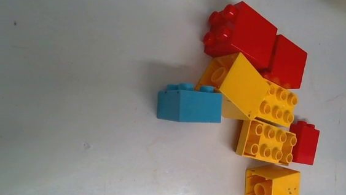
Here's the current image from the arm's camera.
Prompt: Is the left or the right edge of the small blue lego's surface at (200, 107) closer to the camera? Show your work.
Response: Normal (right, down, forward): (0.45, -0.02, -0.89)
Result: left

